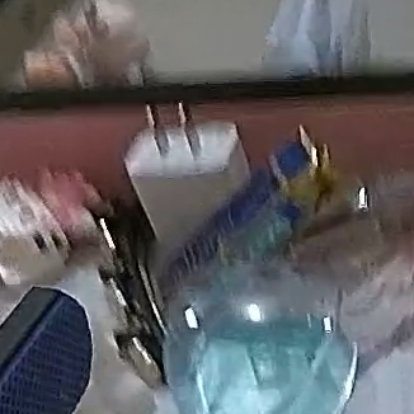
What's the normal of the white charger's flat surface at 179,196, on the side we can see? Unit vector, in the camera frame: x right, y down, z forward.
(-0.24, 0.62, -0.75)
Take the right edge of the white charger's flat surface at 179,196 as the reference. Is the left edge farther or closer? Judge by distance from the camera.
farther
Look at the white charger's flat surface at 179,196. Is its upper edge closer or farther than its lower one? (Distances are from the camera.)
closer
